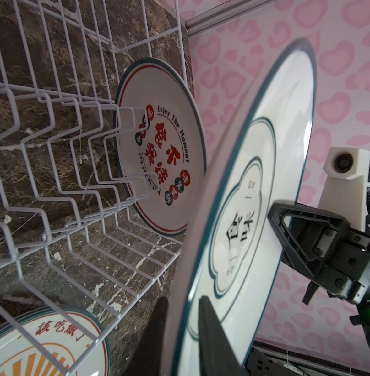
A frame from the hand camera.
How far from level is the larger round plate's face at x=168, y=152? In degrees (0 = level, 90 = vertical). 67 degrees
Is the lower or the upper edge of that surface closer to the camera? upper
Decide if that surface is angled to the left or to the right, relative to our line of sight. left
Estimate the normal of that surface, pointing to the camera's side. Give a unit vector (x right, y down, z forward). x=-0.75, y=0.25, z=-0.61
